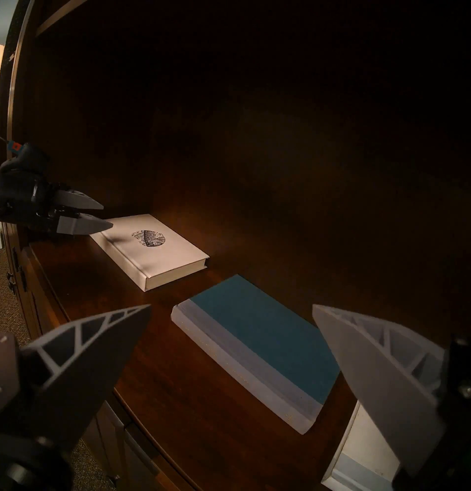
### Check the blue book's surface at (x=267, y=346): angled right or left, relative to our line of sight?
Right

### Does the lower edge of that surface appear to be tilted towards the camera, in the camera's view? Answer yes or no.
Yes

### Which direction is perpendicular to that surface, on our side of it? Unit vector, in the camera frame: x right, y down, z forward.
x=0.25, y=-0.86, z=-0.44

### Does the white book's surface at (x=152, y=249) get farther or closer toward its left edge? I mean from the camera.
Closer

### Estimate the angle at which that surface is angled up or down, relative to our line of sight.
59 degrees up

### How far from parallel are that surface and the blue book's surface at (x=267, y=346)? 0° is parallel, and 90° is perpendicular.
1 degree

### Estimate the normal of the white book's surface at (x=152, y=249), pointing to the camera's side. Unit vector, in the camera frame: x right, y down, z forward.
x=0.26, y=-0.86, z=-0.44

